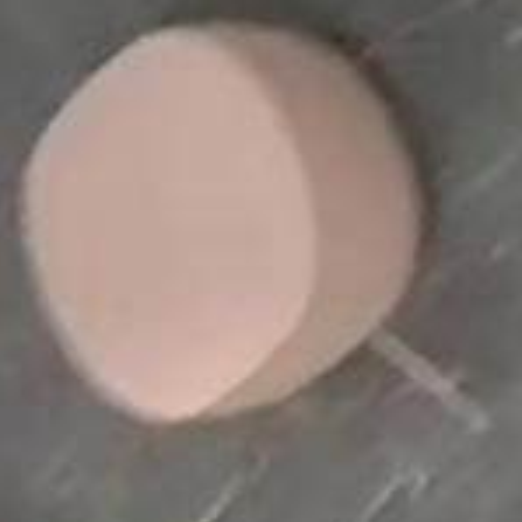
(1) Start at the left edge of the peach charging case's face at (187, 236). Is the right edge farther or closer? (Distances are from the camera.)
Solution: Closer
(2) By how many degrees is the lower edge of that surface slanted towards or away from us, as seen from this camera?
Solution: Away from us by 12 degrees
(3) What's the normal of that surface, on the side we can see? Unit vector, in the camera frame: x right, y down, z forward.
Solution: x=-0.72, y=0.14, z=-0.68
